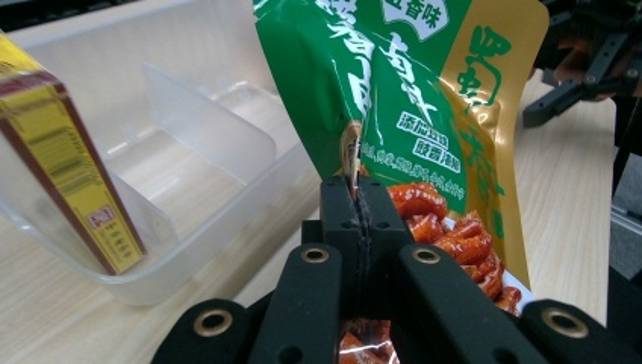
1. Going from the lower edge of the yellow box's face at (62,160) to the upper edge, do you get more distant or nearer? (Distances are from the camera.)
nearer
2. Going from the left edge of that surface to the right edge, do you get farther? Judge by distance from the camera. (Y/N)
Y
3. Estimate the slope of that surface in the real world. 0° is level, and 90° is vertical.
89 degrees
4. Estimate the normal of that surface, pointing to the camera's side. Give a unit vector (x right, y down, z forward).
[0.78, 0.52, -0.35]
